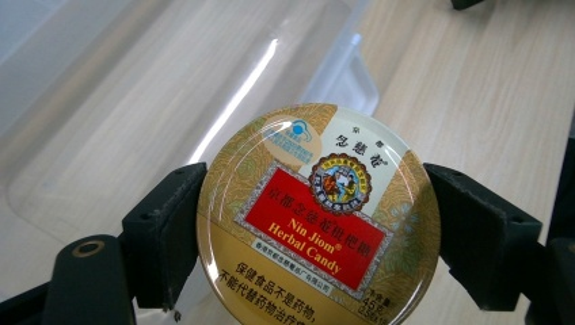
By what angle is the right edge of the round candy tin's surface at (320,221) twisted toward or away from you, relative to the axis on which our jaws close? 0°.
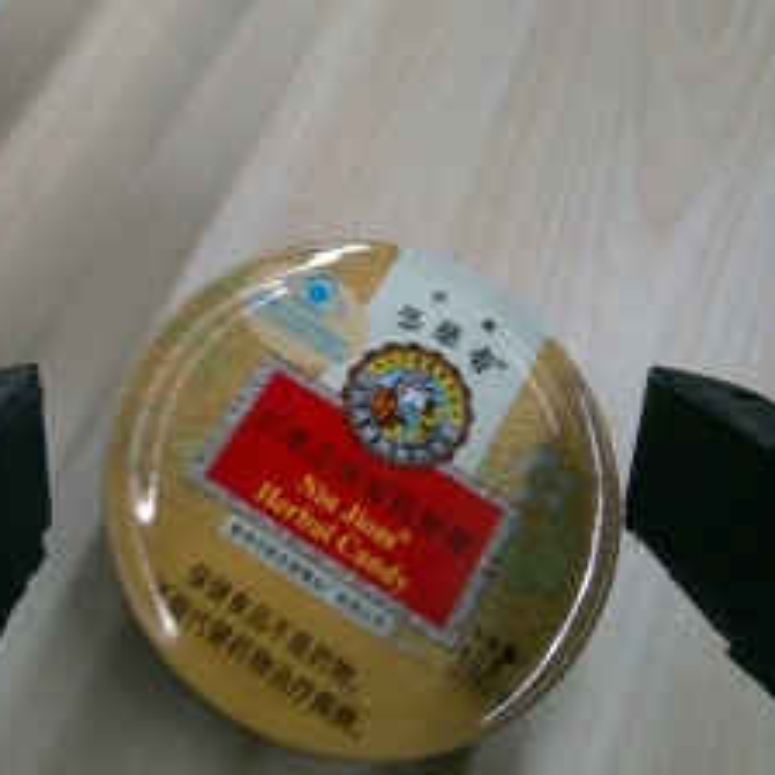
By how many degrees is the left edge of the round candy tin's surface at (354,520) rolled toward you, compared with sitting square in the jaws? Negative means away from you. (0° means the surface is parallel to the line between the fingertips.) 4
